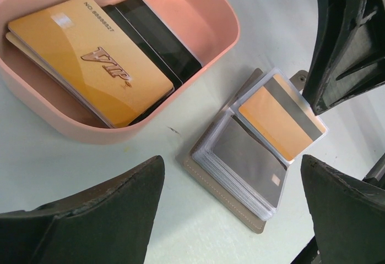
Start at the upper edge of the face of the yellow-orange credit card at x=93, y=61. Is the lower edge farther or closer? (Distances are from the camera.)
closer
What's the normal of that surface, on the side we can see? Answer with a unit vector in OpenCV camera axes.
(0.39, -0.27, -0.88)
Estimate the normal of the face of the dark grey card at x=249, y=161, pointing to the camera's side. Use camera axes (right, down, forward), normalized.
(0.48, -0.36, -0.80)
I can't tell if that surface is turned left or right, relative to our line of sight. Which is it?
right
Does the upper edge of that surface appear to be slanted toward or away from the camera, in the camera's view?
away from the camera
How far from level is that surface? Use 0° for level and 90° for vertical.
5 degrees
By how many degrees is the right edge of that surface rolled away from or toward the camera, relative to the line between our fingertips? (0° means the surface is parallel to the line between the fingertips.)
away from the camera by 38 degrees
